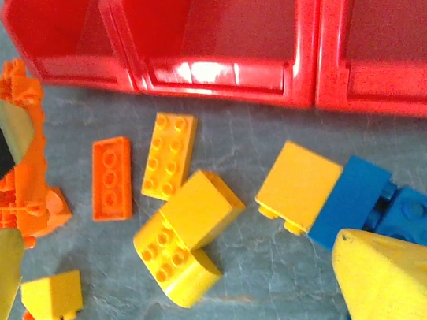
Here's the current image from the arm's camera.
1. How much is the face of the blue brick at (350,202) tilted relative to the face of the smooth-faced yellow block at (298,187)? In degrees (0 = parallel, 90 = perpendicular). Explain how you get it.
Normal (right, down, forward): [-0.35, -0.12, -0.93]
Other normal: [-0.34, -0.12, -0.93]
Result: 0 degrees.
